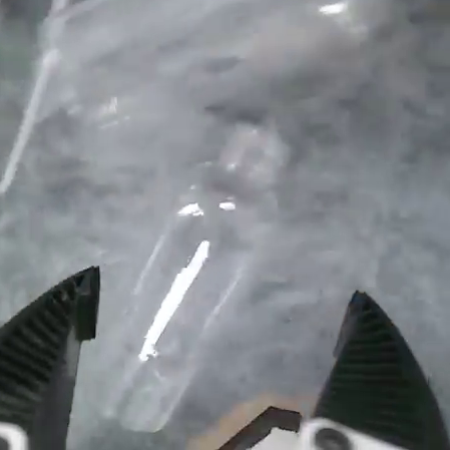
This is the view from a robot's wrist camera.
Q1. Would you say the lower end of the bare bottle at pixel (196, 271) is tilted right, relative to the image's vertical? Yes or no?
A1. No

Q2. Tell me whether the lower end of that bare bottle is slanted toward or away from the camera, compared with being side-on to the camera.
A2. Away

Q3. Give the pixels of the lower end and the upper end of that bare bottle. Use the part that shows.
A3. (124, 426) and (265, 125)

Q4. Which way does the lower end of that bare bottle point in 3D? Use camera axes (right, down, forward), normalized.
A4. x=-0.41, y=0.88, z=0.23

